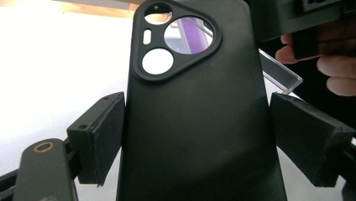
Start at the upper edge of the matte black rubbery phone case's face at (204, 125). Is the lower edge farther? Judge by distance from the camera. No
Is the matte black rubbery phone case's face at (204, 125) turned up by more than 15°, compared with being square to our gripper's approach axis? Yes
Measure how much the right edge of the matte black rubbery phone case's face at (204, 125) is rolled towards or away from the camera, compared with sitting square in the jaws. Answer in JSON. {"direction": "towards", "degrees": 3}
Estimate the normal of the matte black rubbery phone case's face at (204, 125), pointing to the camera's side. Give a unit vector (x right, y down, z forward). [-0.06, -0.28, -0.96]
